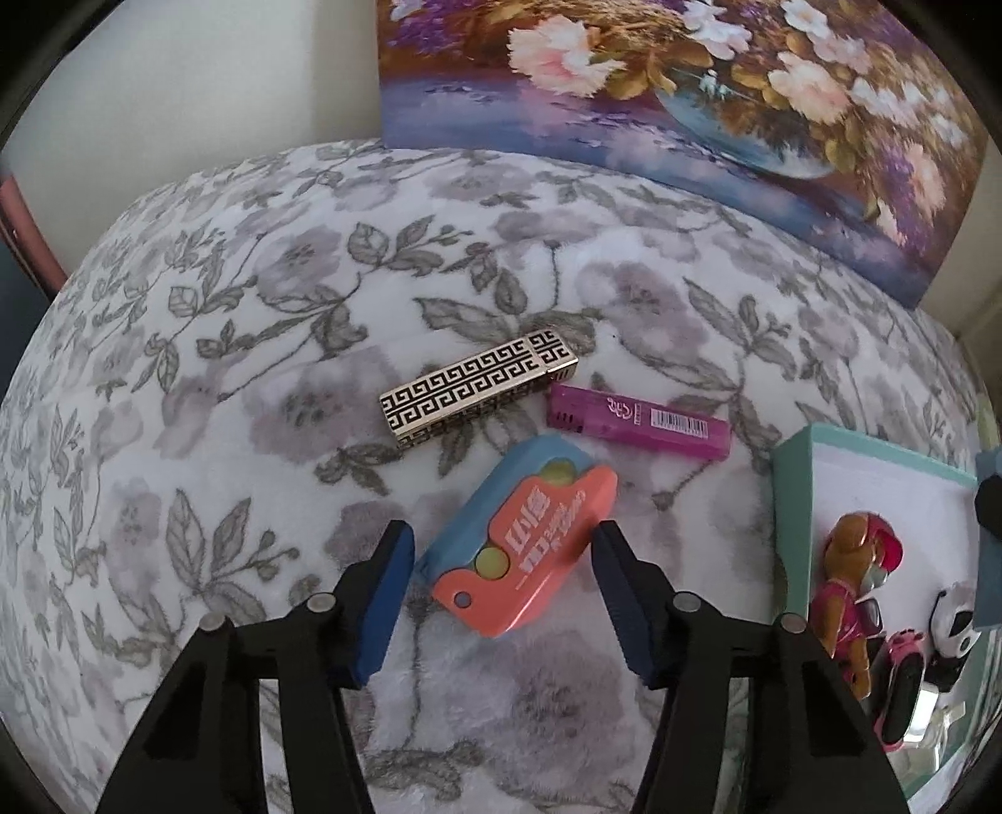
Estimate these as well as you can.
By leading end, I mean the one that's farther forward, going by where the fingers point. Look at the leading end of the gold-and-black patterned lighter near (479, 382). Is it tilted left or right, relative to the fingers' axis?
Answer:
Right.
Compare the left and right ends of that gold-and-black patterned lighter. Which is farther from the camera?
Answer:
Right.
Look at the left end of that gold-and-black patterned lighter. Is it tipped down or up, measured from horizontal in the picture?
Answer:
Down.
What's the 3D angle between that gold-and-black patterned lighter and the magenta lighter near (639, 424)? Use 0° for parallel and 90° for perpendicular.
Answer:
43°.
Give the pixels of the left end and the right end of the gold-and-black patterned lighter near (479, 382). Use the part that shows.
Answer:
(387, 425) and (571, 341)
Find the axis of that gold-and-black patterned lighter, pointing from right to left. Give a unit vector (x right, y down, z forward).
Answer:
x=-0.88, y=0.42, z=-0.23
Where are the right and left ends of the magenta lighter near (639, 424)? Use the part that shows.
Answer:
(730, 447) and (546, 402)
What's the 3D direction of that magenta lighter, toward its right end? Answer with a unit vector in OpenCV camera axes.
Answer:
x=0.97, y=0.21, z=-0.13
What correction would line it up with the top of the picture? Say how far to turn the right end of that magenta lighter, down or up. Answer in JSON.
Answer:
{"turn": "up", "degrees": 13}
